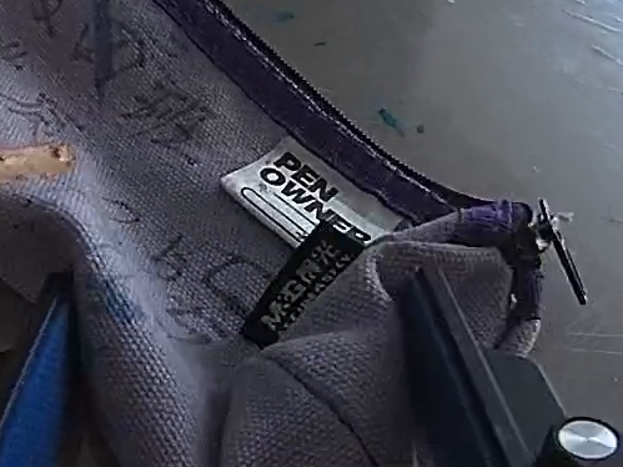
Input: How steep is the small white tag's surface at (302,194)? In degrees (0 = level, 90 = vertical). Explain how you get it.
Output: Normal (right, down, forward): x=0.33, y=-0.65, z=-0.68
Up: x=0.20, y=-0.62, z=-0.76
Result: 9°
